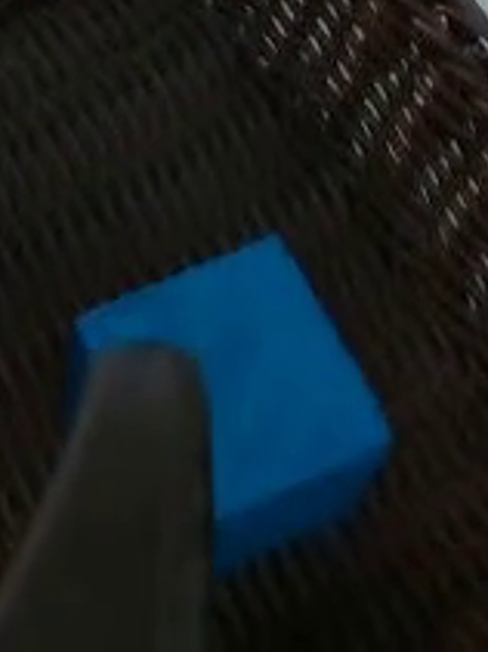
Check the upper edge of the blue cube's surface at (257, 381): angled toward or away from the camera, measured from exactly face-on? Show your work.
Normal (right, down, forward): x=0.14, y=-0.38, z=-0.91
Result: away
